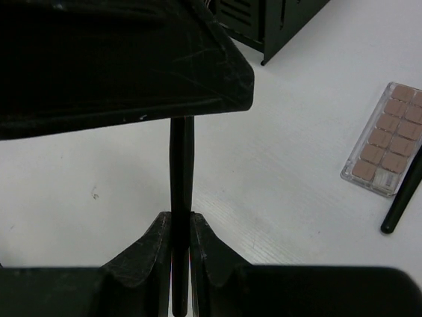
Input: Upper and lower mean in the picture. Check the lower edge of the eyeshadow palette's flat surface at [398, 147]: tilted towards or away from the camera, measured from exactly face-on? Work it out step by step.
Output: Normal (right, down, forward): [-0.13, -0.46, -0.88]
Result: towards
